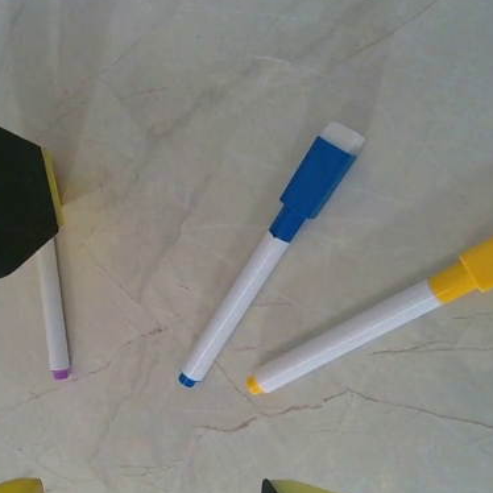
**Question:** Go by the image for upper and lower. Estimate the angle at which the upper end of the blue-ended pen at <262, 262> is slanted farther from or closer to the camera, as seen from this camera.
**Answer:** Closer to the camera by 21°

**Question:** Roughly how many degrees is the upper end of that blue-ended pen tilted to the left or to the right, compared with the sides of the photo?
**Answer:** To the right by 33°

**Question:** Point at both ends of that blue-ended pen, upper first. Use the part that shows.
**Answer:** <349, 128> and <183, 383>

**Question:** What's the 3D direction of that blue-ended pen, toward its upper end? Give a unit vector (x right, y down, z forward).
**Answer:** x=0.49, y=-0.81, z=-0.32

